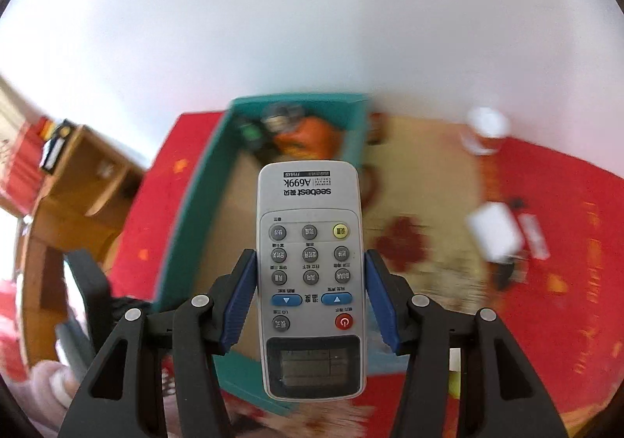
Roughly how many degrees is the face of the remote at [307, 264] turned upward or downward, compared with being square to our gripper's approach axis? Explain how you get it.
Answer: Normal (right, down, forward): x=-0.01, y=-0.20, z=-0.98
Fingers: x=0.00, y=-0.36, z=0.93
Result: 33 degrees up
